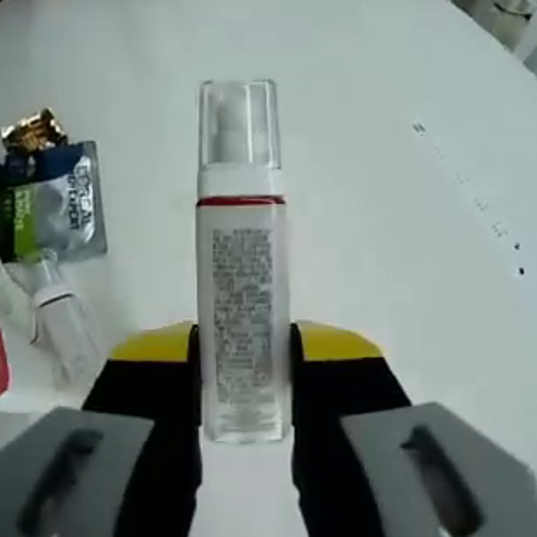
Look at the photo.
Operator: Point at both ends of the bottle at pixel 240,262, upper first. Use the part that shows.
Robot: 237,81 and 245,441
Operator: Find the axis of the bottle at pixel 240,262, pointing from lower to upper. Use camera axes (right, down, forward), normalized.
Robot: (-0.03, -1.00, -0.02)
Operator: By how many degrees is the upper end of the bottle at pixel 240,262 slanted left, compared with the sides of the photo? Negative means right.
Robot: 1
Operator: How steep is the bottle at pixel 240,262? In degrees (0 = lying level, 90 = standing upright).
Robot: 24 degrees
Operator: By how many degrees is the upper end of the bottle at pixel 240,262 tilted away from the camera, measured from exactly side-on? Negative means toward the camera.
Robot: 0
